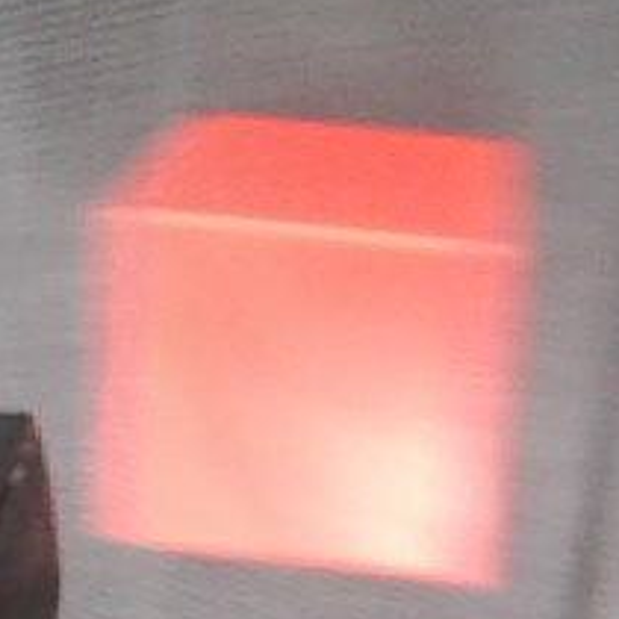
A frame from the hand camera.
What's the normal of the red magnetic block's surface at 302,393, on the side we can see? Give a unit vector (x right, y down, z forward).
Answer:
[-0.15, 0.33, -0.93]
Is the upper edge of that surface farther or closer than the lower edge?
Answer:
closer
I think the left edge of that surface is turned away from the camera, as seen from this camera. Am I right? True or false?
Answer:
true
